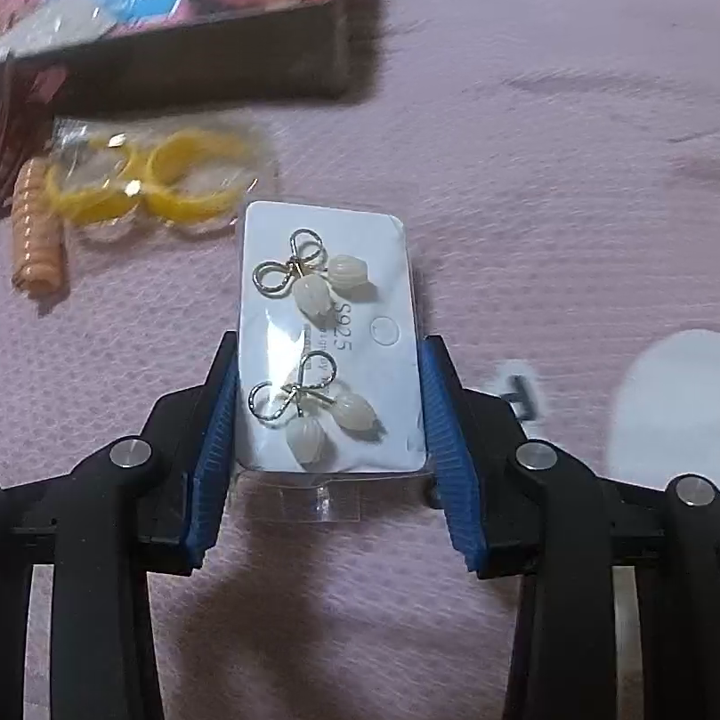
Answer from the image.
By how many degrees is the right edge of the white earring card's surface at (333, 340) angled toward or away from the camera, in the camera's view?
away from the camera by 4 deg
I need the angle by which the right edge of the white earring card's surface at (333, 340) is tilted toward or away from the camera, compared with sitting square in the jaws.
away from the camera by 3 deg
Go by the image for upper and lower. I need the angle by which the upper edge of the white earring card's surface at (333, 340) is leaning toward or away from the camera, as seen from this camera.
away from the camera by 22 deg
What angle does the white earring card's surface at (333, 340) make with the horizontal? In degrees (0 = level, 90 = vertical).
12 deg
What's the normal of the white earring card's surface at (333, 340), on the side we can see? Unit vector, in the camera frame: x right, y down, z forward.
[0.11, -0.34, -0.94]
